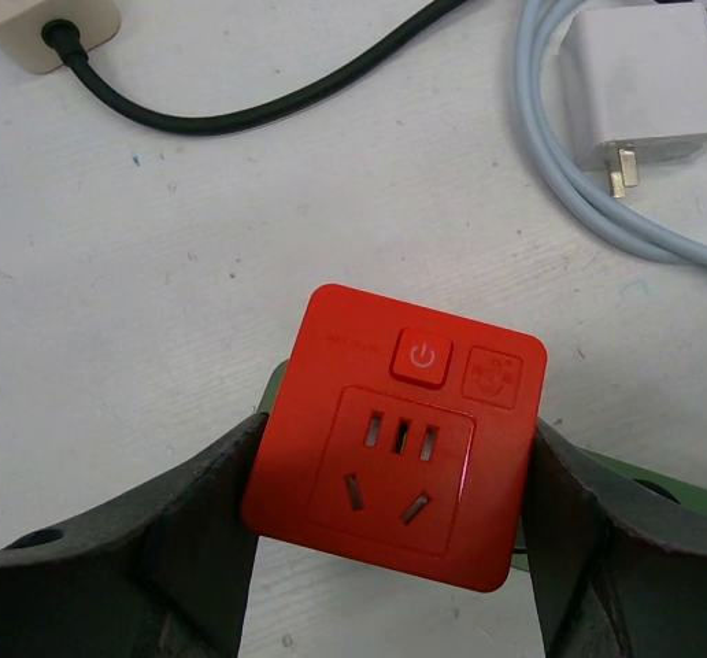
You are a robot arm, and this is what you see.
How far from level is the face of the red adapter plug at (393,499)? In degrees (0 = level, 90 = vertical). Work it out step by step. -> Normal (right, down, forward): [-0.08, -0.31, -0.95]
Up: [-0.08, -0.12, -0.99]
Result: 11°
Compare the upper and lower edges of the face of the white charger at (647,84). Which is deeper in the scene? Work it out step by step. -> Normal (right, down, forward): [-0.10, -0.09, -0.99]
Result: upper
